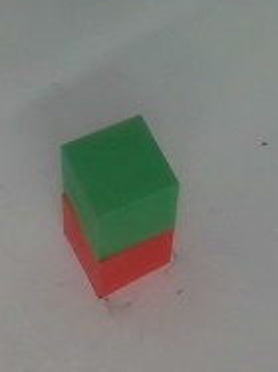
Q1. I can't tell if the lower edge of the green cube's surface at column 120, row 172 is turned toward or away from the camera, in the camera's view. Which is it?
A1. toward

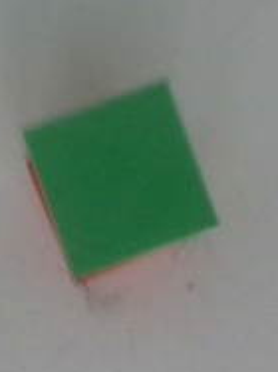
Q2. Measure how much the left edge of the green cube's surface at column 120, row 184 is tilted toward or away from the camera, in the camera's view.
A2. 3 degrees toward

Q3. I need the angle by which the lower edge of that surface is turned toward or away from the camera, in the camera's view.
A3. 3 degrees toward

